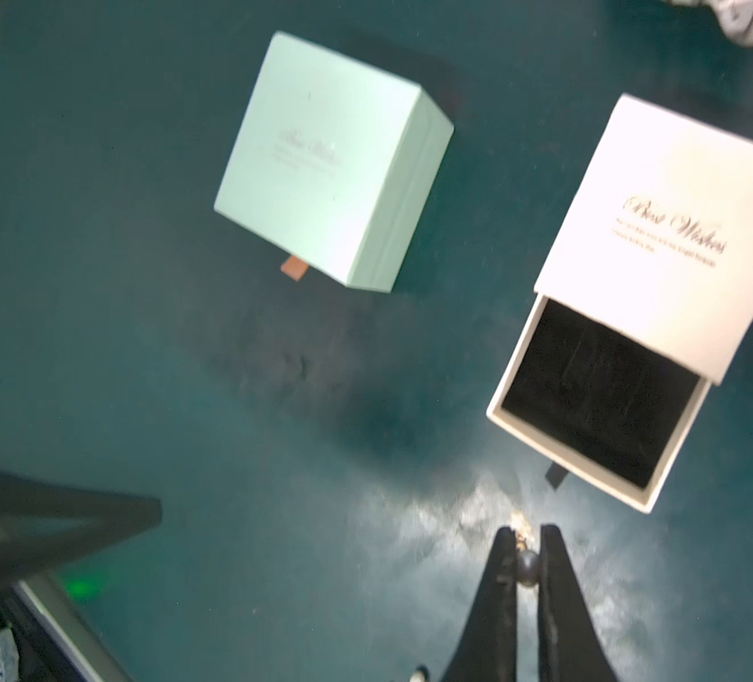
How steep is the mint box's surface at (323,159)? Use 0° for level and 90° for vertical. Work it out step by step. Normal (right, down, forward): [-0.55, -0.02, -0.83]
Up: [-0.56, -0.01, -0.83]
Result: 1 degree
